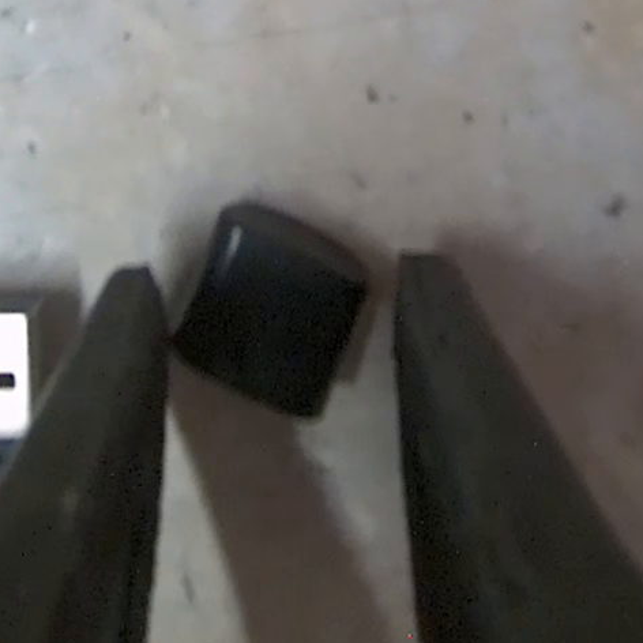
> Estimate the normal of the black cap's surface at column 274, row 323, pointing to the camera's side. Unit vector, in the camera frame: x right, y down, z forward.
x=-0.04, y=0.42, z=-0.91
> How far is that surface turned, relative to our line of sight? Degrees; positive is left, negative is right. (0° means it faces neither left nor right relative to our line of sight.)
6
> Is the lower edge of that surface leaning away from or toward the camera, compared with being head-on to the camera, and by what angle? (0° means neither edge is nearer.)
Away by 25 deg
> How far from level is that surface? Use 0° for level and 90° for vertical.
1 deg
